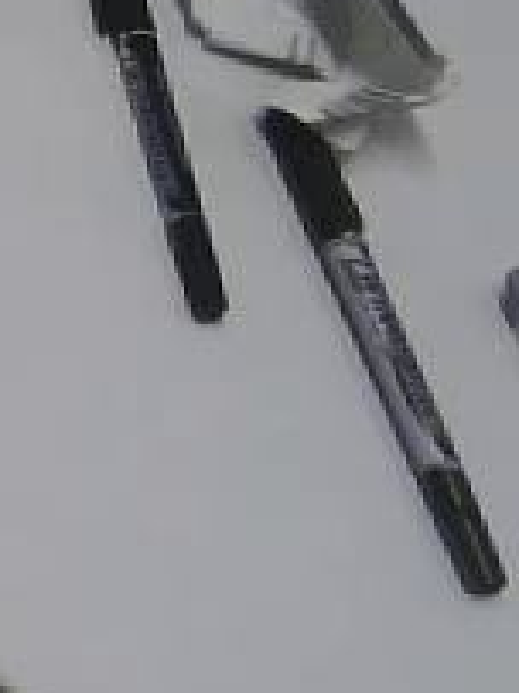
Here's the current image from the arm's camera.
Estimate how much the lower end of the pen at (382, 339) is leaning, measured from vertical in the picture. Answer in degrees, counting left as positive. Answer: -23
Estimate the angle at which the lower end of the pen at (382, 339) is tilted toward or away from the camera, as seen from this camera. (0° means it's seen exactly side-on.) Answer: toward by 28 degrees
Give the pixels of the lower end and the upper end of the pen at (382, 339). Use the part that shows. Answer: (489, 593) and (282, 106)
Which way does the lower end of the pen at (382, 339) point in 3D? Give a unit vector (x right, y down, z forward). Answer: (0.26, 0.84, -0.47)
